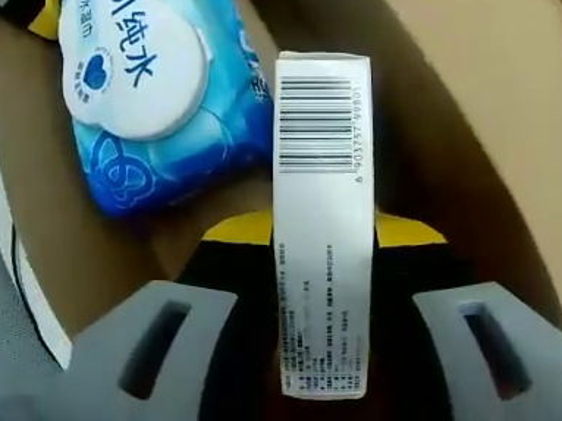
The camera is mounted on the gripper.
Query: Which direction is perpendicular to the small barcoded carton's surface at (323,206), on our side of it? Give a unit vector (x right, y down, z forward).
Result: x=-0.09, y=0.15, z=-0.98
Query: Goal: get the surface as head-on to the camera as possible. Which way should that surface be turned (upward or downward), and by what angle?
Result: Turn it 8° up.
